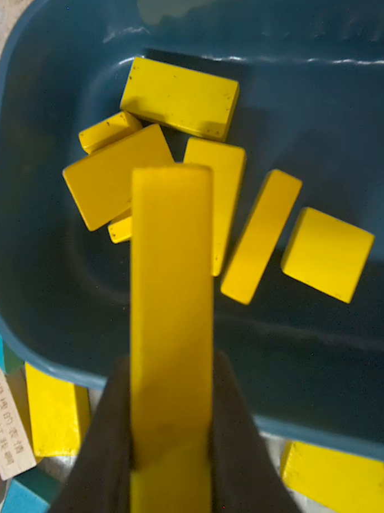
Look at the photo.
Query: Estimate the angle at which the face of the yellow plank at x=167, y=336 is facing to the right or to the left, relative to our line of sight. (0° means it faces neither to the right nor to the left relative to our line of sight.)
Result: Right by 8°
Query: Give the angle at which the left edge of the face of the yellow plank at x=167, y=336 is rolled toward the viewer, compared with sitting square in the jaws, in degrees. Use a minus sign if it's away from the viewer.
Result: 8
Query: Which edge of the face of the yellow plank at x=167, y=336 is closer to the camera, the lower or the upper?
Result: Upper
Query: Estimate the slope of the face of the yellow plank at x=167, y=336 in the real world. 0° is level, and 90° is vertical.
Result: 21°
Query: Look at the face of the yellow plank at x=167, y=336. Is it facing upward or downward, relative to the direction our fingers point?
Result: Up
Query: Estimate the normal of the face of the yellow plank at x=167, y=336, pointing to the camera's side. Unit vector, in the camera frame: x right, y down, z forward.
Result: (0.20, 0.11, -0.97)
